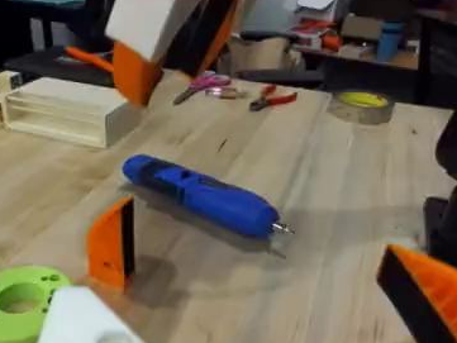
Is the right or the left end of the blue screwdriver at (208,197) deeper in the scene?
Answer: left
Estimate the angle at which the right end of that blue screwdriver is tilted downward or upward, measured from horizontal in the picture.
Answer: 24 deg down
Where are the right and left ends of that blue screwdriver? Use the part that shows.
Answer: (292,234) and (125,160)
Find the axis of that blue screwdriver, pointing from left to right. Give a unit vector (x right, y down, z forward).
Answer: x=0.80, y=0.32, z=-0.50
